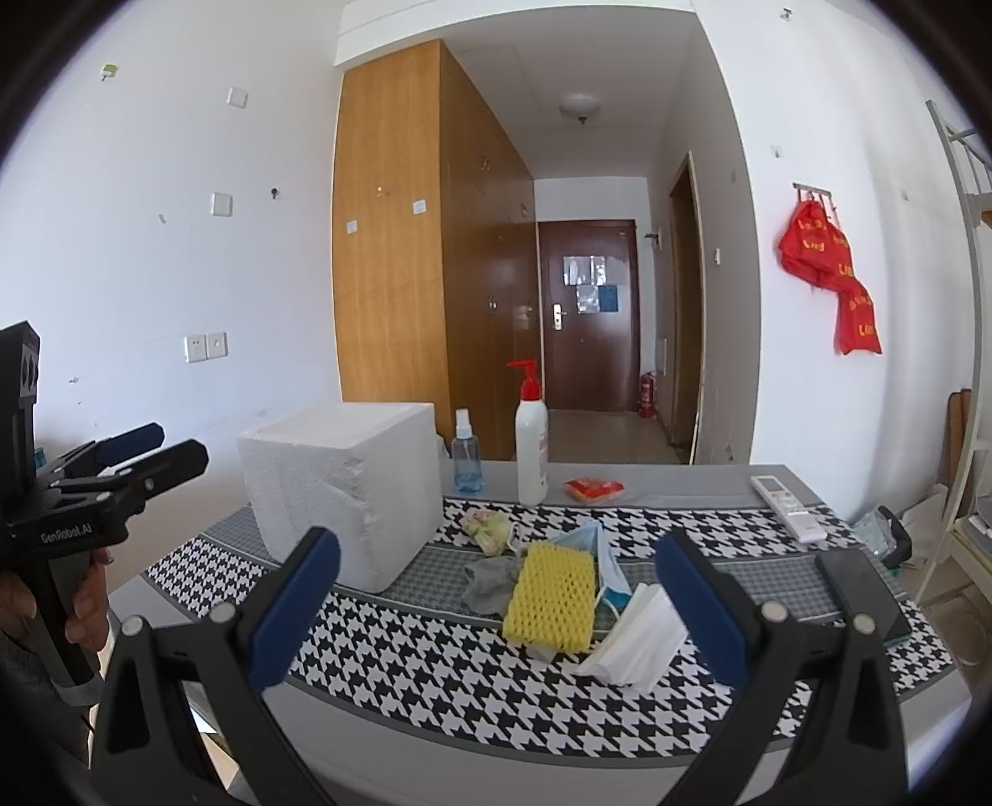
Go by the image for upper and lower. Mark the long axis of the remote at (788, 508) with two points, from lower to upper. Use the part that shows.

(819, 546) and (755, 472)

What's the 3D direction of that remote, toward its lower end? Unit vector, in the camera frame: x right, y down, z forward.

(-0.22, 0.22, -0.95)

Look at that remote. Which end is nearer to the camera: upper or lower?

Lower

